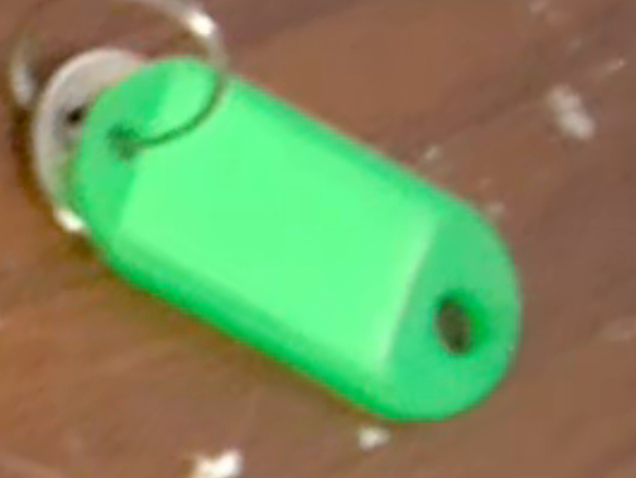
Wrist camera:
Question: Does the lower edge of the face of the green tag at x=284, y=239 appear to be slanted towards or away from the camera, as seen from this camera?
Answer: towards

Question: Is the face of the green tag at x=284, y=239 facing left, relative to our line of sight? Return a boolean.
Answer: false

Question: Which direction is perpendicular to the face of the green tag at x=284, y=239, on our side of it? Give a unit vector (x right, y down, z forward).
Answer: (0.72, -0.25, -0.65)

